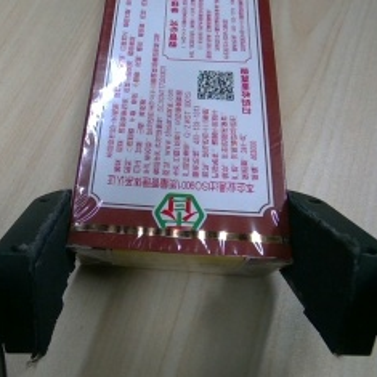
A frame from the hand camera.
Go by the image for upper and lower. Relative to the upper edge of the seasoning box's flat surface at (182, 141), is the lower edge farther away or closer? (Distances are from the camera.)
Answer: closer
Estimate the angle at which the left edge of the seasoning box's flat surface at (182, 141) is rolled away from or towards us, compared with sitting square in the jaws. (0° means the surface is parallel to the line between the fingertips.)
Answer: away by 2 deg
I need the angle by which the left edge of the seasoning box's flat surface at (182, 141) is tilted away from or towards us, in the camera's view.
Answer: towards by 4 deg
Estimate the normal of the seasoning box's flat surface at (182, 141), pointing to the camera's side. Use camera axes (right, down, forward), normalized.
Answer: [0.08, -0.37, -0.92]
